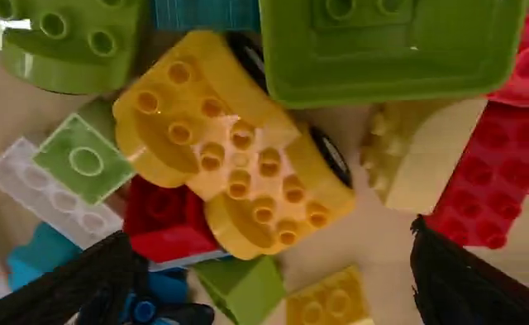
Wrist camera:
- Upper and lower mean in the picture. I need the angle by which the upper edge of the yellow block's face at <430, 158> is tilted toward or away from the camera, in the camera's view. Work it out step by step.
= Normal (right, down, forward): [-0.06, 0.50, -0.86]
Result: toward the camera by 31°
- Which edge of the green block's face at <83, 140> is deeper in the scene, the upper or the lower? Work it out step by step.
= Normal (right, down, forward): [-0.06, 0.50, -0.87]
Result: the lower edge
